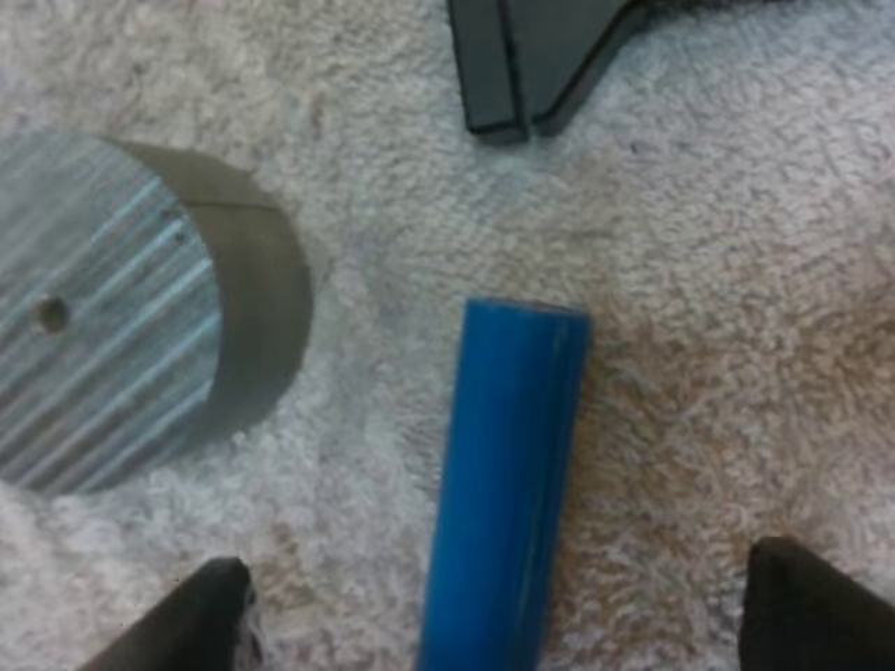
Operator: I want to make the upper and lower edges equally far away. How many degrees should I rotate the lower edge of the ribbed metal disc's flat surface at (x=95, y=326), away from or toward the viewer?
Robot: turn it 5° toward the viewer
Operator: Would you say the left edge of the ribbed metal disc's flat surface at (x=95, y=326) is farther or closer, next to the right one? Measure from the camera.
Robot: farther
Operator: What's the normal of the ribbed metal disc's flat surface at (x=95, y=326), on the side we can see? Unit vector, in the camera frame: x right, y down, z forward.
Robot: x=-0.24, y=0.08, z=-0.97
